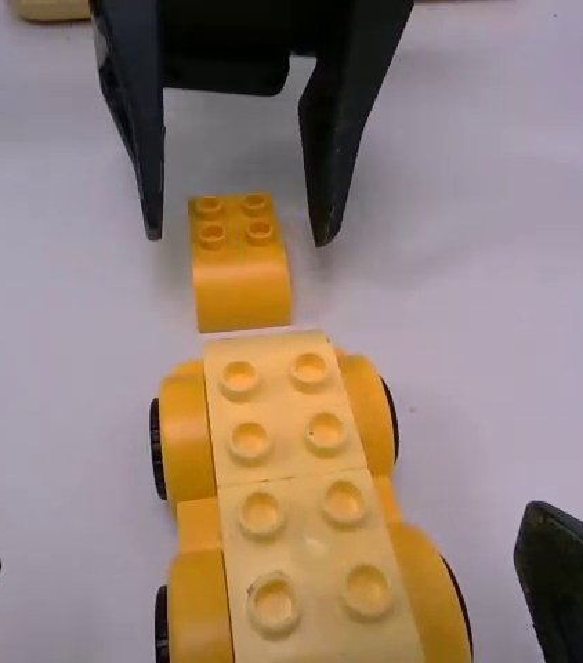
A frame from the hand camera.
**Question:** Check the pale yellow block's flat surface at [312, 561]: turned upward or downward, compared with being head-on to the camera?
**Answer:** Up.

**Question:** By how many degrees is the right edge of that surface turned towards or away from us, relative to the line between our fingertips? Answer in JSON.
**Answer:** {"direction": "none", "degrees": 0}

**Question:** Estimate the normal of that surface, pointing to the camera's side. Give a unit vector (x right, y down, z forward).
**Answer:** [0.04, -0.63, -0.78]

